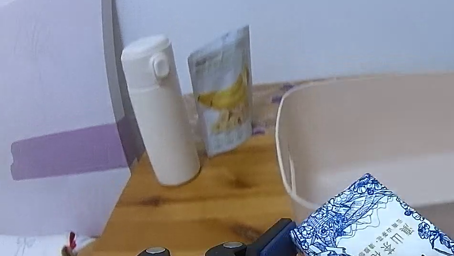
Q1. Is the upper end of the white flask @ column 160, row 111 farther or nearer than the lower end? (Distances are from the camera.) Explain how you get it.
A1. Ends: upper column 144, row 37; lower column 182, row 183
Axis, lower to upper (right, down, forward): [-0.18, -0.85, -0.49]
Result: nearer

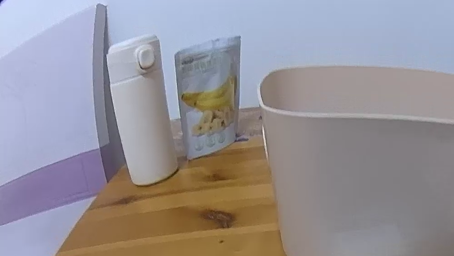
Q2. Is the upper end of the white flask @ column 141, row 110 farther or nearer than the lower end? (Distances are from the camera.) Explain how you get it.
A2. Ends: upper column 134, row 37; lower column 155, row 182
Axis, lower to upper (right, down, forward): [-0.10, -0.94, -0.33]
Result: nearer

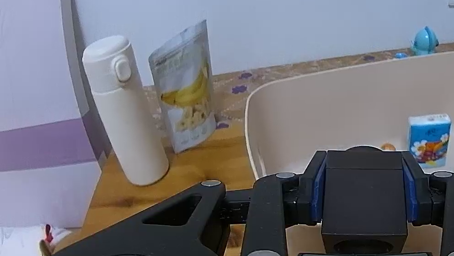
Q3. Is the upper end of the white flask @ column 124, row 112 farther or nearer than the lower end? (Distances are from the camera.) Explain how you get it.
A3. Ends: upper column 103, row 38; lower column 151, row 183
Axis, lower to upper (right, down, forward): [-0.18, -0.82, -0.55]
Result: nearer

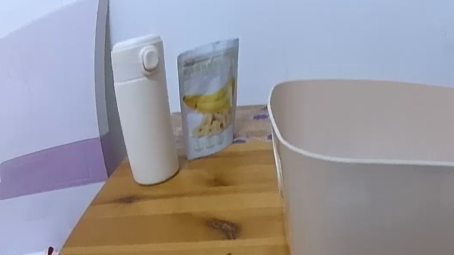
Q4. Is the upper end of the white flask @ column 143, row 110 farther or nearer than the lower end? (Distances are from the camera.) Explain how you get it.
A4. Ends: upper column 136, row 37; lower column 157, row 182
Axis, lower to upper (right, down, forward): [-0.08, -0.92, -0.37]
Result: nearer

